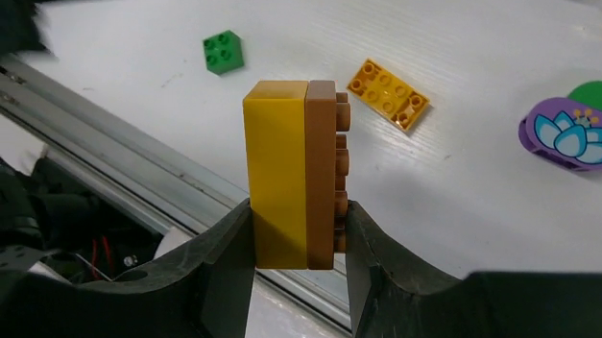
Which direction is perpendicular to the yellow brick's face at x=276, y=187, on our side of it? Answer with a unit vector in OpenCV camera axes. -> x=-0.09, y=0.38, z=-0.92
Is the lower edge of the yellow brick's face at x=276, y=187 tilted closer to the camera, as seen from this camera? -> No.
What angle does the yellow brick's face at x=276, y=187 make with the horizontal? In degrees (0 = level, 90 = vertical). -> 29°.
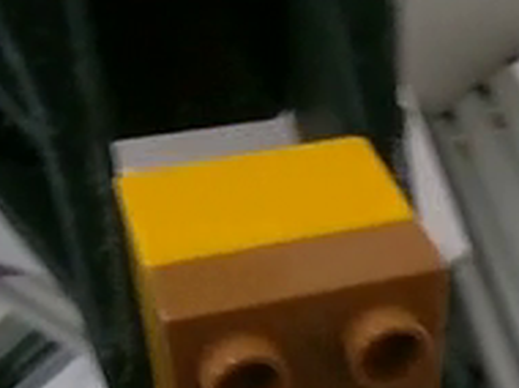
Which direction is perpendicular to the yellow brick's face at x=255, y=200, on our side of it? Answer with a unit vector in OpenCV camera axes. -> x=-0.08, y=-0.83, z=-0.55
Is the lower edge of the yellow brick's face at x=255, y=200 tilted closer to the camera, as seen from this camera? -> Yes.
